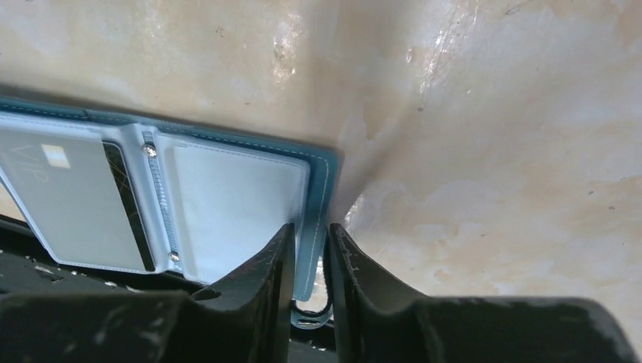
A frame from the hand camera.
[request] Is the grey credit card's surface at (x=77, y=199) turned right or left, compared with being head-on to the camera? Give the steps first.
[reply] Normal (right, down, forward): x=-0.10, y=0.61, z=-0.79
Result: Left.
